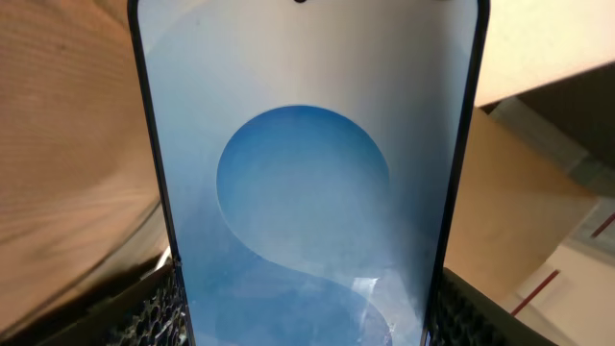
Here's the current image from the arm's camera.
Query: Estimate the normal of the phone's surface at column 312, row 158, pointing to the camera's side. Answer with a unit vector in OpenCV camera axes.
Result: [-0.04, 0.32, -0.95]
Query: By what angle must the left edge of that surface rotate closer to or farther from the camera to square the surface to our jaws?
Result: turn it 2 degrees closer to the camera
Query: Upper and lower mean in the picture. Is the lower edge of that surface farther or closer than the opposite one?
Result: farther
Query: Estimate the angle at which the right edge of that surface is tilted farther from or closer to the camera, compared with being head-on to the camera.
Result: 1 degree closer to the camera
